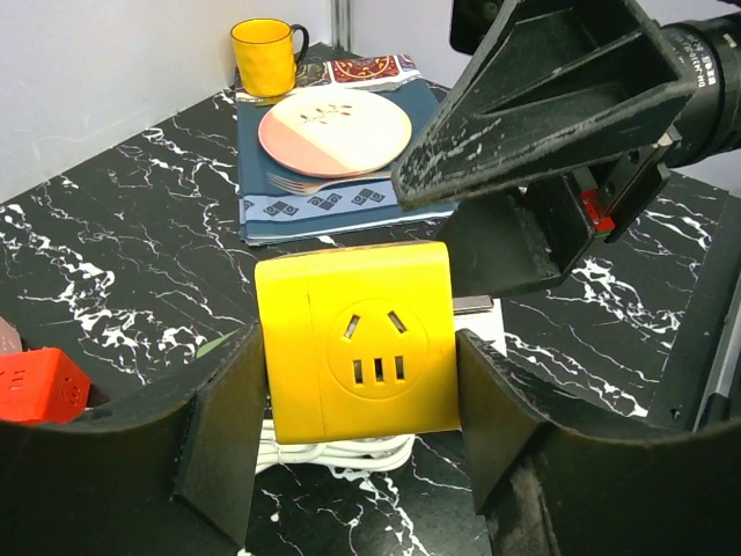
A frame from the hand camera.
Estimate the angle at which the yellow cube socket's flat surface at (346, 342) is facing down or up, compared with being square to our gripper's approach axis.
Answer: 41° up
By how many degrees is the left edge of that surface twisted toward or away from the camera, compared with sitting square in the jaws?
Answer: 1° toward the camera
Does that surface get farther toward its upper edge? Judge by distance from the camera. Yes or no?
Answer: No
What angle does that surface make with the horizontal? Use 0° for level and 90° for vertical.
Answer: 47°
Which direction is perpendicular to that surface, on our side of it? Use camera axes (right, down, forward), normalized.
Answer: [0.01, 0.13, -0.99]
